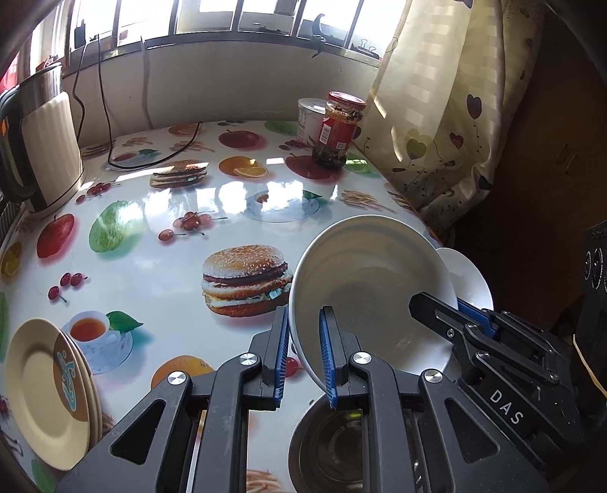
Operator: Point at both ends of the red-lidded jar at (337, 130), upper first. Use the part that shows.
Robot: (349, 94) and (325, 166)
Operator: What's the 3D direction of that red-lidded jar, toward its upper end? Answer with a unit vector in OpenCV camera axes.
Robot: [0.22, -0.62, -0.75]
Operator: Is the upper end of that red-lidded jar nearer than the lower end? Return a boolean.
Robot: true
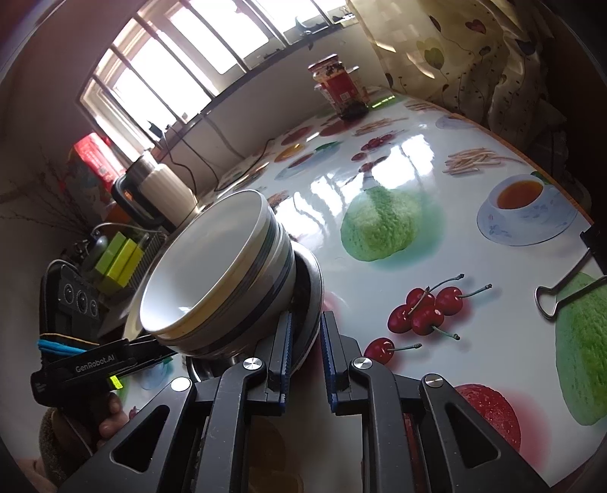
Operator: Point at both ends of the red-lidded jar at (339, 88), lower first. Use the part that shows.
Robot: (355, 119) and (323, 58)
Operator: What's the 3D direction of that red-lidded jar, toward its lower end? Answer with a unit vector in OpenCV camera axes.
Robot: [0.48, 0.65, 0.59]
